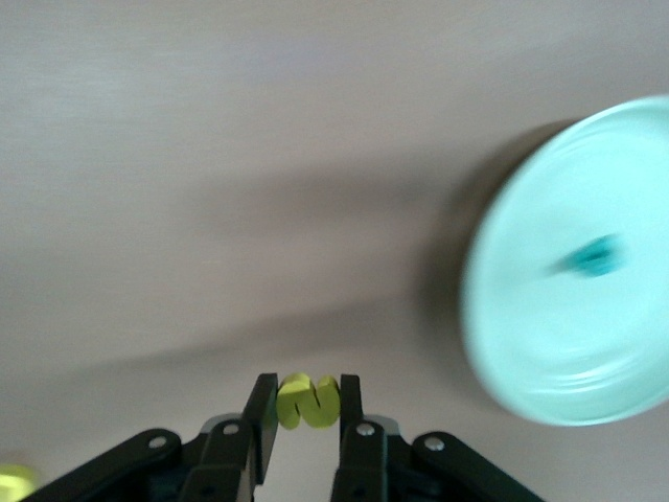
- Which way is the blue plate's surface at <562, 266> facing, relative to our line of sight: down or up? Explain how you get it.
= Normal (right, down, forward): x=0.19, y=0.26, z=-0.95
Result: Down
